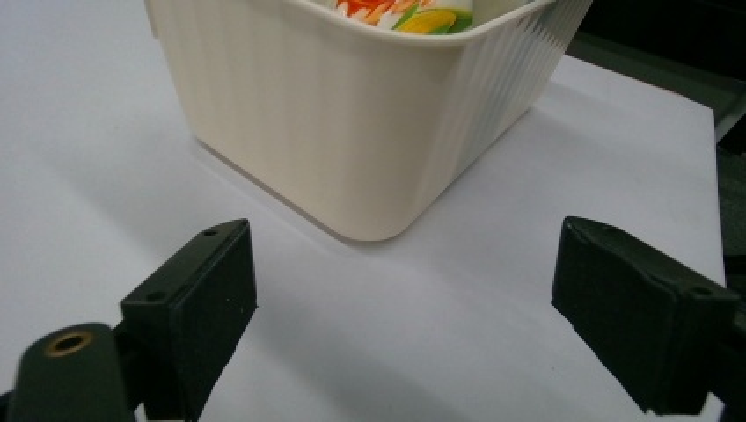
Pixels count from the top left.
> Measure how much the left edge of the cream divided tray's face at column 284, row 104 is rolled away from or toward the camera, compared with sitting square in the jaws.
away by 37 degrees
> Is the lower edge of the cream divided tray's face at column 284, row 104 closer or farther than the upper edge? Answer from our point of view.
farther
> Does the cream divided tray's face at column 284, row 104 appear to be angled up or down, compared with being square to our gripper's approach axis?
down
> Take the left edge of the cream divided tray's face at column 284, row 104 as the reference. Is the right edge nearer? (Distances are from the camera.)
yes
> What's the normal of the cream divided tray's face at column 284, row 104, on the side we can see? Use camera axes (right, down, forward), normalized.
(-0.60, 0.57, -0.57)
